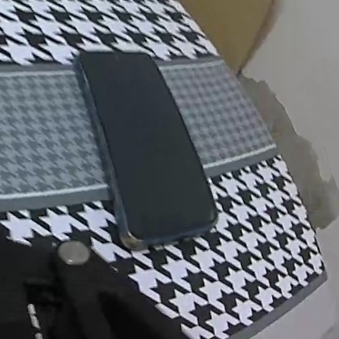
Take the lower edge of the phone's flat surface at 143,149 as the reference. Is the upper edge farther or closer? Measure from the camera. Farther
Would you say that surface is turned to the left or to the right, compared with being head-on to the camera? Right
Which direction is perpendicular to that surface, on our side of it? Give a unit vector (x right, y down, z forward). [0.46, -0.53, -0.71]
